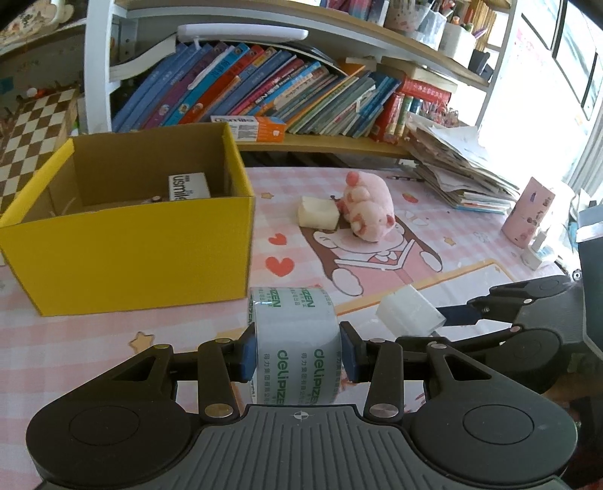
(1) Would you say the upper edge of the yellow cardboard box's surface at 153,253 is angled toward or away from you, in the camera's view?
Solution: toward me
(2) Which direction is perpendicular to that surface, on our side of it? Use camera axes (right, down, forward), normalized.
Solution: x=0.32, y=0.64, z=-0.70
